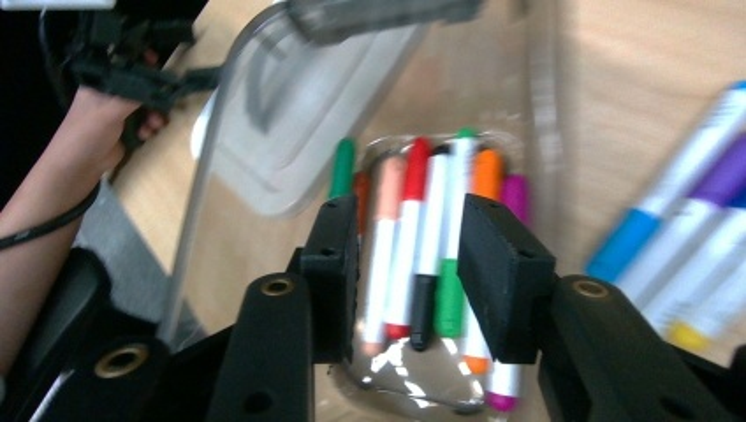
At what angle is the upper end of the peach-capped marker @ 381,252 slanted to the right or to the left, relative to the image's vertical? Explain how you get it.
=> Ends: upper 393,155; lower 368,354
Result: 7° right
